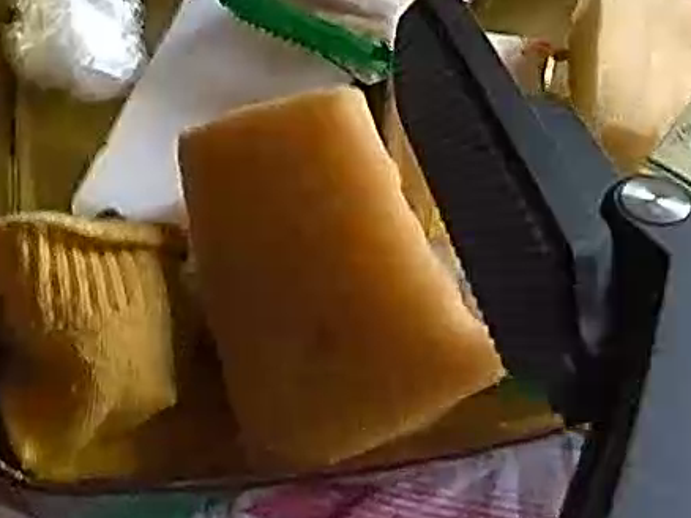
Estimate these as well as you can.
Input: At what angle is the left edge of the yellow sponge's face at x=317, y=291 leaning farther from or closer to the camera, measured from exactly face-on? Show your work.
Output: Normal (right, down, forward): x=-0.13, y=0.02, z=-0.99
Result: 9 degrees farther from the camera
